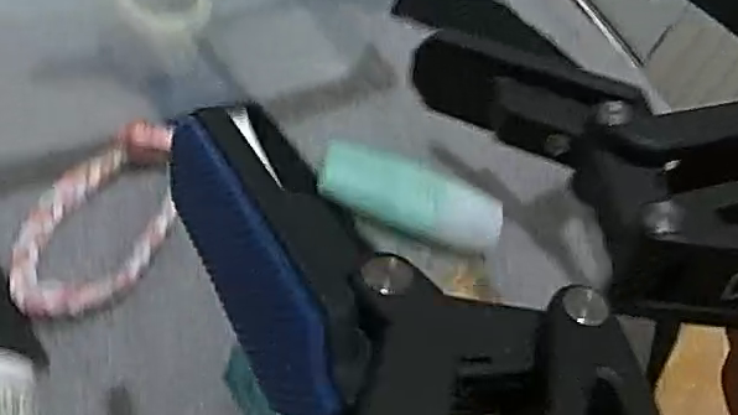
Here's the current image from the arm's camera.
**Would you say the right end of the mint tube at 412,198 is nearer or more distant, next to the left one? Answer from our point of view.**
more distant

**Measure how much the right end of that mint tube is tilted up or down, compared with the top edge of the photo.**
down by 22°

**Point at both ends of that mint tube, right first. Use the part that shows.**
501,234 and 322,161

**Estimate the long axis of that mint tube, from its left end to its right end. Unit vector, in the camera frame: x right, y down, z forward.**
(0.90, 0.39, 0.21)

